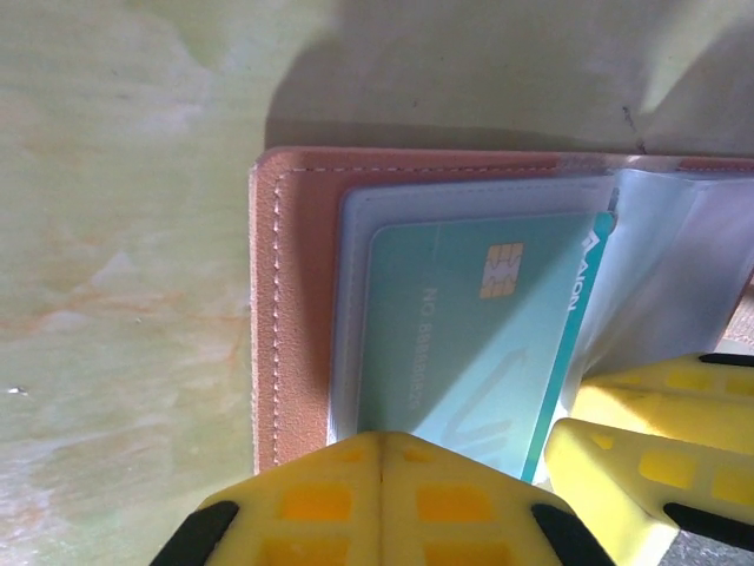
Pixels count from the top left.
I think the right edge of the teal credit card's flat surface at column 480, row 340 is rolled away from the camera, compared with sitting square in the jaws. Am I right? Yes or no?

yes

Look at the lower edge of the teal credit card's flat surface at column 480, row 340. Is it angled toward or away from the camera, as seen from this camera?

away

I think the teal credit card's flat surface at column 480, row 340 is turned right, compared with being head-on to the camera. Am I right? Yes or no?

yes

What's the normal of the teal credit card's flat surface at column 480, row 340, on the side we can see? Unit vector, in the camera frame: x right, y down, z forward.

(0.43, 0.41, -0.81)

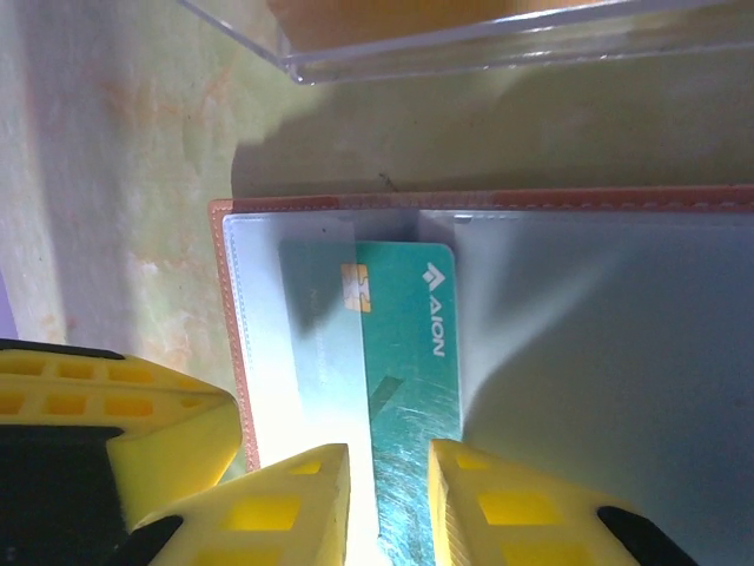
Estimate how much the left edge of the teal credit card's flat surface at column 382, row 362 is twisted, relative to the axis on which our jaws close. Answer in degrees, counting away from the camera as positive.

38

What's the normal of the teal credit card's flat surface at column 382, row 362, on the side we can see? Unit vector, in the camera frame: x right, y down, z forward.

(-0.62, 0.22, -0.75)

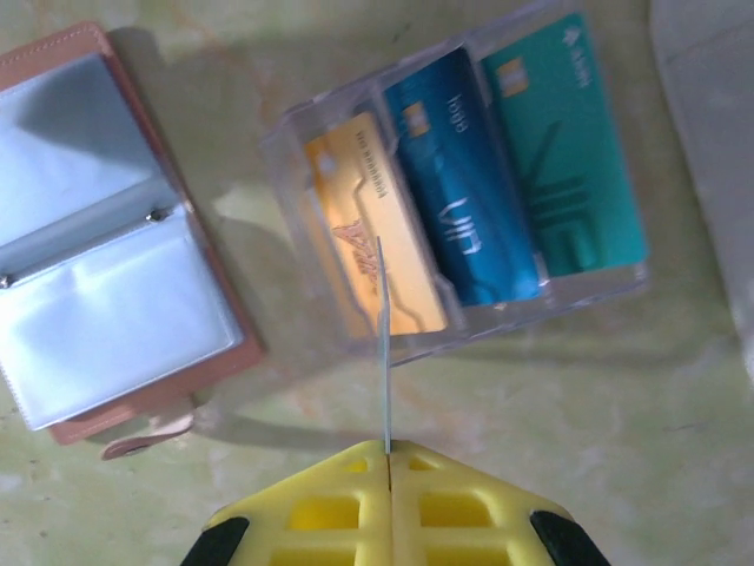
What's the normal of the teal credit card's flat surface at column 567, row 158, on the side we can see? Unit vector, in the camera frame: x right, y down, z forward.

(-0.51, 0.40, -0.76)

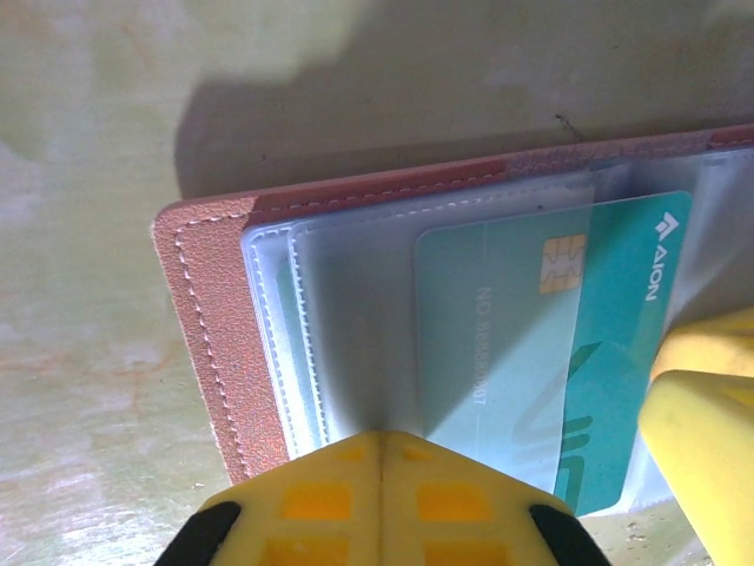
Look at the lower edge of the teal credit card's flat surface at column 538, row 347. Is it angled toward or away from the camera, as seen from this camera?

away

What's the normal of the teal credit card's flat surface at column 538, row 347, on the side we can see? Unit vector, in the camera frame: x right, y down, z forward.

(0.21, 0.42, -0.88)

